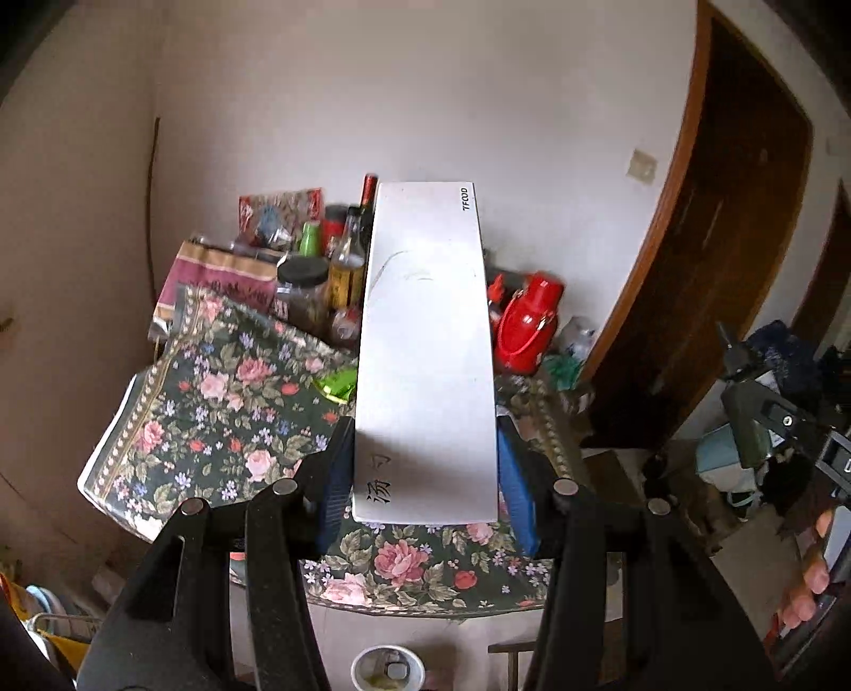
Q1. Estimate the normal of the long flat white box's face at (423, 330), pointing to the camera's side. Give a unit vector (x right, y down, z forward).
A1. x=-0.03, y=-0.36, z=-0.93

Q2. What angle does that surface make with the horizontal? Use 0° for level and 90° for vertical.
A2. 34 degrees.

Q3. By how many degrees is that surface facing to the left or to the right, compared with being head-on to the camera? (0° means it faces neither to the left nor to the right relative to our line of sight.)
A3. Left by 2 degrees.

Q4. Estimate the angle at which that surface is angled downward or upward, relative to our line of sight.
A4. Up by 24 degrees.

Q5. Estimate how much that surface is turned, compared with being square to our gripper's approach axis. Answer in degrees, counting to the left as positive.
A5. 3

